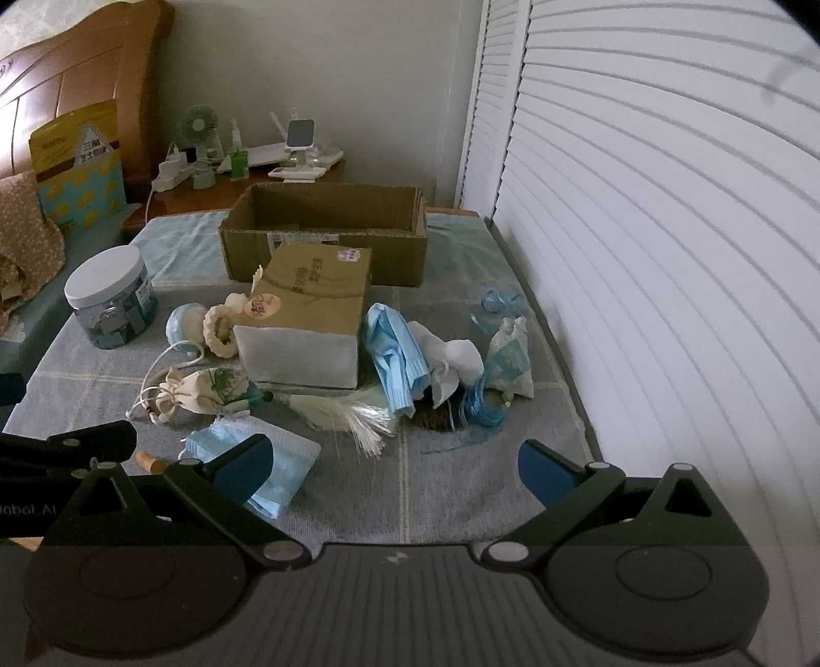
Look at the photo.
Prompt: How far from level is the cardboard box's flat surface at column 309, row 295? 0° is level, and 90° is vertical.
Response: 2 deg.

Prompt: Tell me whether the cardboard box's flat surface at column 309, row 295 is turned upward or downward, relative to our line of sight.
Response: Up.

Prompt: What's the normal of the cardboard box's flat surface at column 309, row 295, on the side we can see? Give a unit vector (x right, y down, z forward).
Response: (0.11, -0.74, -0.67)

